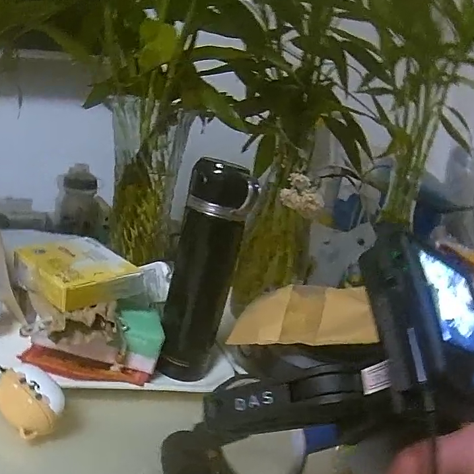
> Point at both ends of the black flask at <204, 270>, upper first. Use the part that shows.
<226, 161> and <177, 379>
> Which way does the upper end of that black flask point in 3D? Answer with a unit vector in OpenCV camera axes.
(0.25, -0.94, -0.24)
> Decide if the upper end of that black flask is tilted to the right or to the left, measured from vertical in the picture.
to the right
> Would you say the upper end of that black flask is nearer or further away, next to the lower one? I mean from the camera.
nearer
